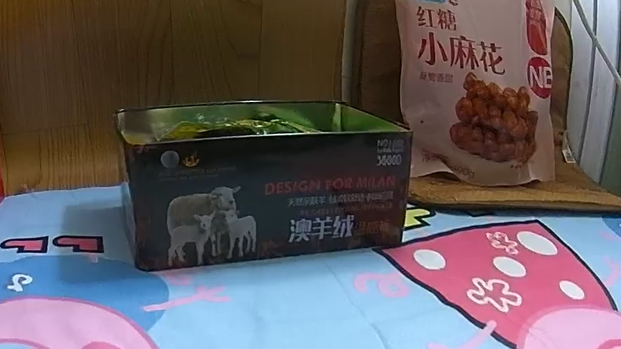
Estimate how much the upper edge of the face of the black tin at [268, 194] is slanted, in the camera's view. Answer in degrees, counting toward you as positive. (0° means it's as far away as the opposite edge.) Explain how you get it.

Normal (right, down, forward): (0.42, 0.29, -0.86)
Result: 20

